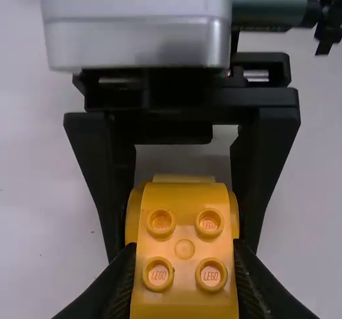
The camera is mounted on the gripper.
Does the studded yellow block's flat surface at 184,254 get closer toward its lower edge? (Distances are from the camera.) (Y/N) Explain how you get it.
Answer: Normal (right, down, forward): x=-0.07, y=-0.55, z=-0.83
Result: Y
